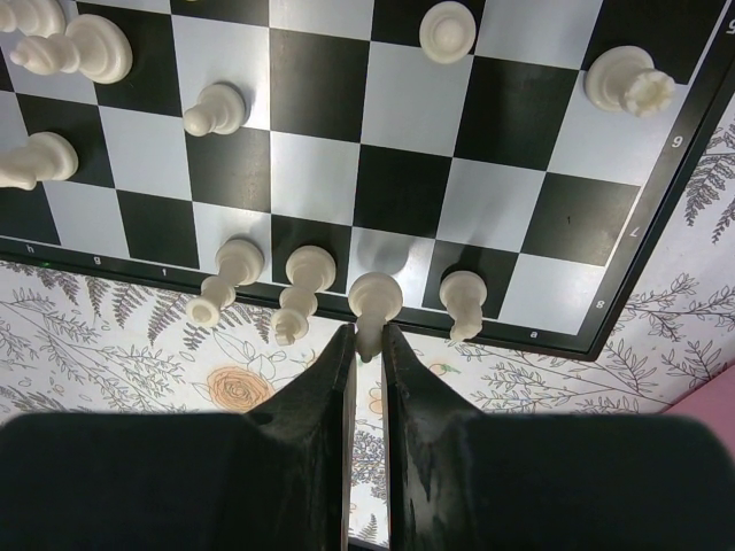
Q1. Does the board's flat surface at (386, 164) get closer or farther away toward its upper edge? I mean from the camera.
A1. closer

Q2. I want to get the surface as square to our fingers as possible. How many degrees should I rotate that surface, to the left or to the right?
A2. turn it right by 8°

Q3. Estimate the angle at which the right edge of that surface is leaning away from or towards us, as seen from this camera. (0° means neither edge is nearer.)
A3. towards by 6°

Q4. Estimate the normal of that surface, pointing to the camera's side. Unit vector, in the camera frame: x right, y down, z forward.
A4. x=-0.14, y=0.53, z=-0.84

